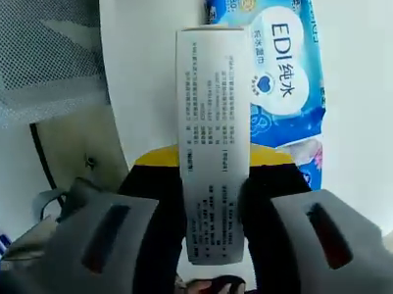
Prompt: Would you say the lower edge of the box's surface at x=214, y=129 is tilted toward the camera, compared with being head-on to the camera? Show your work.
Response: Normal (right, down, forward): x=-0.10, y=0.31, z=-0.95
Result: No.

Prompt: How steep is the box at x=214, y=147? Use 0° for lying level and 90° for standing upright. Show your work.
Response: Ends: upper x=215, y=26; lower x=214, y=264
Axis, lower to upper (right, down, forward): x=-0.01, y=-0.95, z=-0.31
Up: x=-0.10, y=0.39, z=-0.92
Result: 5 degrees.

